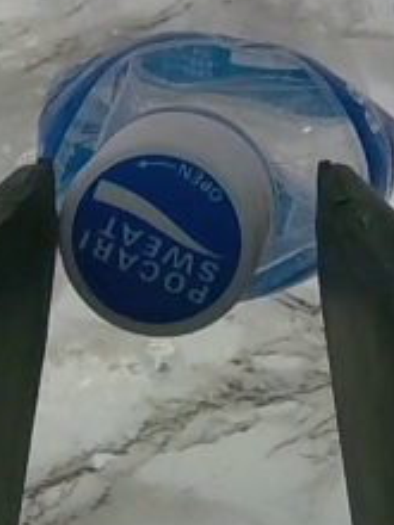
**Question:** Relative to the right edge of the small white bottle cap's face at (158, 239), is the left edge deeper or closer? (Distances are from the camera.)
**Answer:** deeper

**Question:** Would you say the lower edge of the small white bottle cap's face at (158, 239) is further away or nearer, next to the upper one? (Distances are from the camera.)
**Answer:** further away

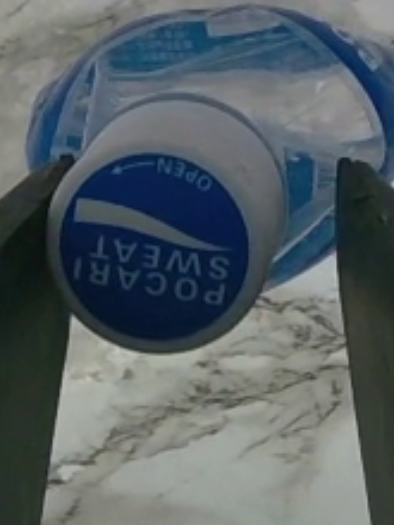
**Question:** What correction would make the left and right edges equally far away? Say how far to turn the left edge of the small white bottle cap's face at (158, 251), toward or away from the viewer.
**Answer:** turn it toward the viewer by 4°

